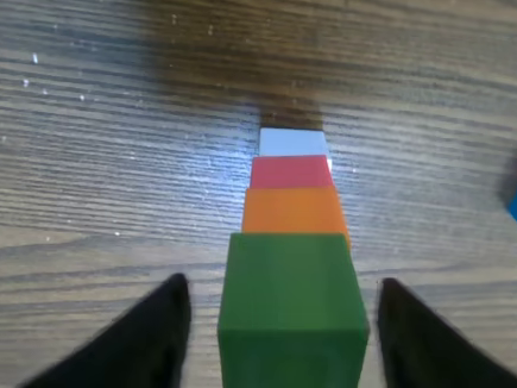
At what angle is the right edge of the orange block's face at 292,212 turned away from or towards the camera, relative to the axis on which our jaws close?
2° away
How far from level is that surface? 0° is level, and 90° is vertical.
90°
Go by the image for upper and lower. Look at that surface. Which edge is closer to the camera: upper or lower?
lower
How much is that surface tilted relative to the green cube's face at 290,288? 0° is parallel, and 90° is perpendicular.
1°
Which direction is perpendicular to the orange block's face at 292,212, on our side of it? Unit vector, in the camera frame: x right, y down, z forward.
(-0.04, -0.86, -0.51)
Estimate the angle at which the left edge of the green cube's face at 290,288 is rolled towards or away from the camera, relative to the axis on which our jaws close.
3° towards
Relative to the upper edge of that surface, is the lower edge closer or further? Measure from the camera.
closer
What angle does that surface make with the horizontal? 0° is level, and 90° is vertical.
89°
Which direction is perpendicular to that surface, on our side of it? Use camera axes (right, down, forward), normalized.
(-0.01, -0.86, -0.50)
